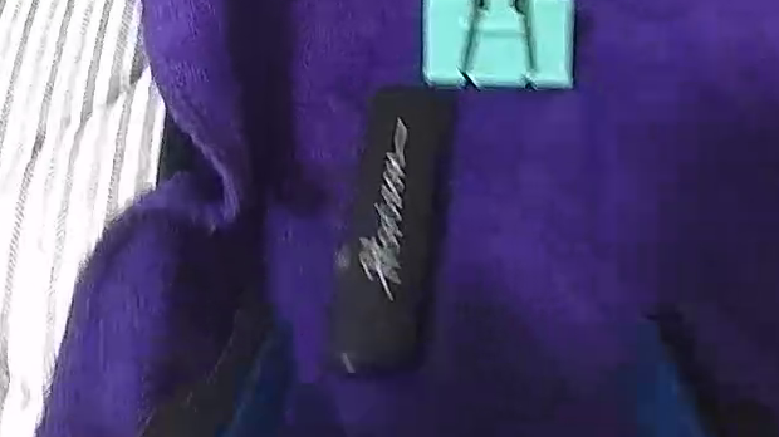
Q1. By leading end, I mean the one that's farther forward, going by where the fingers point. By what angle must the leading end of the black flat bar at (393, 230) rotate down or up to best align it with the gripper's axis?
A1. Turn it 41° down

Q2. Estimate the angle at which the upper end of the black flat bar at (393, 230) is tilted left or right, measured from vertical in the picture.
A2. 8° right

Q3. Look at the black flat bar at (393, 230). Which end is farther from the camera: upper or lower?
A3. The upper end

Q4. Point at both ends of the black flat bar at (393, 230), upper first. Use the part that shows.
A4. (414, 82) and (373, 379)

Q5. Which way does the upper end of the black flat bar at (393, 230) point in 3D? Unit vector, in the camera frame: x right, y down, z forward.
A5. x=0.13, y=-0.88, z=0.45

